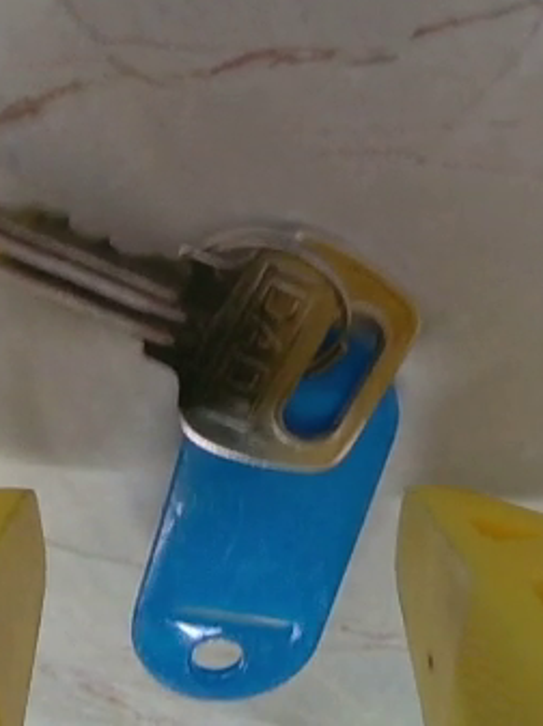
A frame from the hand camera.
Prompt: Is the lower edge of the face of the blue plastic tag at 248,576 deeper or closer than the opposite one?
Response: Deeper

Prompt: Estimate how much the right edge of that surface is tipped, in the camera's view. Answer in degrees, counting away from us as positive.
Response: 4

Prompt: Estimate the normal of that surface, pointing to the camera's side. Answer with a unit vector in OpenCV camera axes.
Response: (0.09, 0.46, -0.89)

